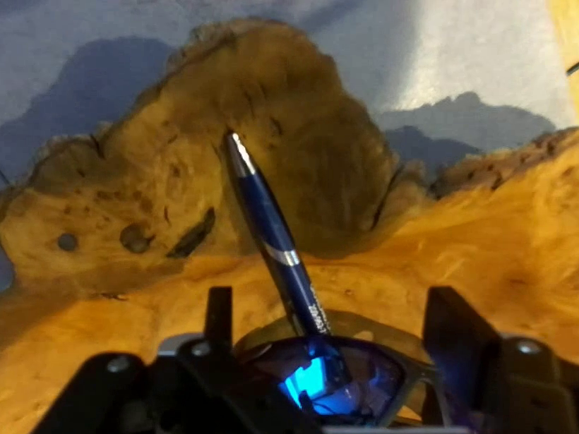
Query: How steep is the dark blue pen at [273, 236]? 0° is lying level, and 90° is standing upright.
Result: 8 deg
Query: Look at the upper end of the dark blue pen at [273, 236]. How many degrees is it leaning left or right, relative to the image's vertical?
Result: left by 23 deg
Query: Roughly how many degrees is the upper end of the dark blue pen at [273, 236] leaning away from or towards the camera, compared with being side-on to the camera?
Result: towards the camera by 31 deg
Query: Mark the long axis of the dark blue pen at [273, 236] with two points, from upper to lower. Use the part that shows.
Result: [230, 132] and [316, 338]
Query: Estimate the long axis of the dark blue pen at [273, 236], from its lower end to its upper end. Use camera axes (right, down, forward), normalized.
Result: [-0.32, -0.82, -0.47]
